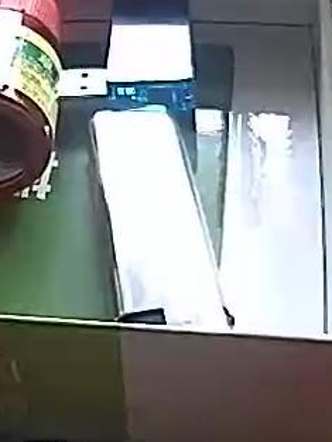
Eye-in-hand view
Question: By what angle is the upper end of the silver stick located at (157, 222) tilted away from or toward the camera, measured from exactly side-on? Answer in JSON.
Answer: {"direction": "away", "degrees": 47}

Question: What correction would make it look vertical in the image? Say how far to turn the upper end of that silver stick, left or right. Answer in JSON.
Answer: {"turn": "right", "degrees": 13}

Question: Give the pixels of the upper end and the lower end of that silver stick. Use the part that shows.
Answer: (128, 103) and (183, 342)

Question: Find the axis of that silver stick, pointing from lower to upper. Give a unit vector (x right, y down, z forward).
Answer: [-0.16, -0.67, 0.72]

